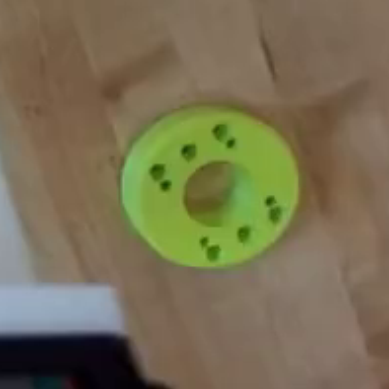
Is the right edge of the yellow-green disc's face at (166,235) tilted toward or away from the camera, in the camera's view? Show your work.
Normal (right, down, forward): x=0.49, y=0.28, z=-0.83
Result: away
